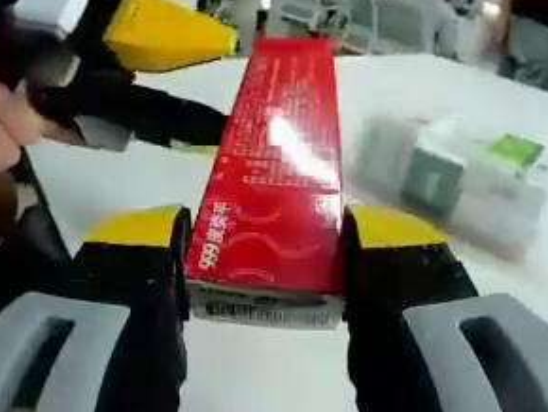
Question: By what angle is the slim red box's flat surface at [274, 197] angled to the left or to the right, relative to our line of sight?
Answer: 1 degree right

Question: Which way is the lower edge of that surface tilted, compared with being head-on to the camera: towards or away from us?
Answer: towards

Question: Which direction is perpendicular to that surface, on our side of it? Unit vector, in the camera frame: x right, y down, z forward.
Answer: [0.01, -0.64, -0.77]

